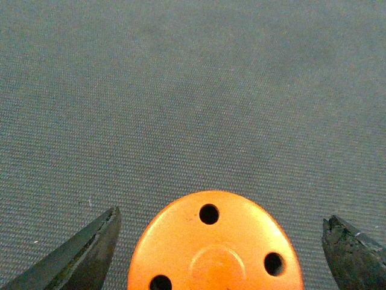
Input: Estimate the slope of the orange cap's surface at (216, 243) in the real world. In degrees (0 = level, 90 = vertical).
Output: 6 degrees.
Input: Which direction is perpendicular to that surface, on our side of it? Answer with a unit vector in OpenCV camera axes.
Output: x=-0.04, y=-0.43, z=-0.90
